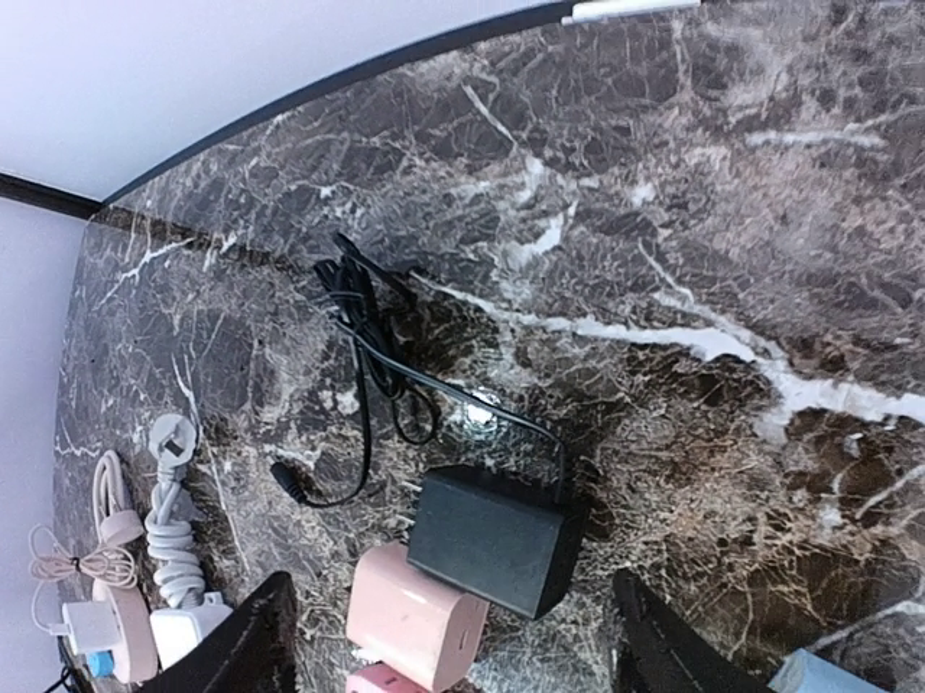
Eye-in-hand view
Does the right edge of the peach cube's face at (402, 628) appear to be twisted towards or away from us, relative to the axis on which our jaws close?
towards
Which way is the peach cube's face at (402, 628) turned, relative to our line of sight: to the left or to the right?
left
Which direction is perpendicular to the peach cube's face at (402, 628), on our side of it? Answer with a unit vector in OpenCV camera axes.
(-0.55, -0.15, -0.82)
